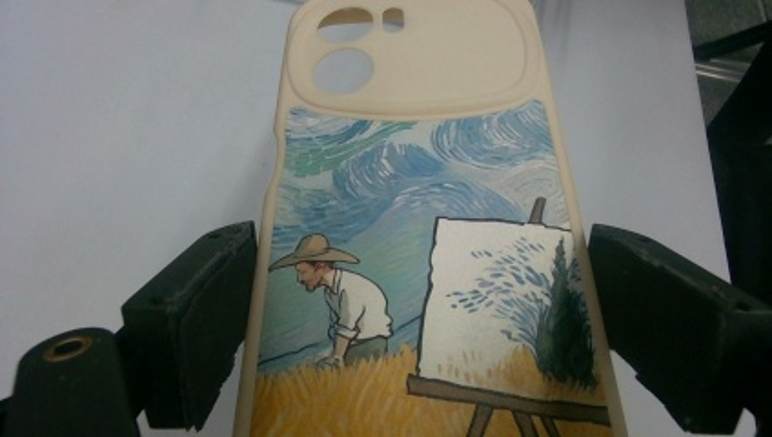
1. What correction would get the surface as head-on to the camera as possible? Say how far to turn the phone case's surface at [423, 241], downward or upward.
turn it 22 degrees downward
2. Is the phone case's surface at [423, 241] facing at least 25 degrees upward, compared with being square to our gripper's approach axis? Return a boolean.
true
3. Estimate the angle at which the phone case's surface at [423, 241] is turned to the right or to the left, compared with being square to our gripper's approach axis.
1 degree to the right
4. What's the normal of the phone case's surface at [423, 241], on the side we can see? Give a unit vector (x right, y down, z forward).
(0.01, -0.42, -0.91)
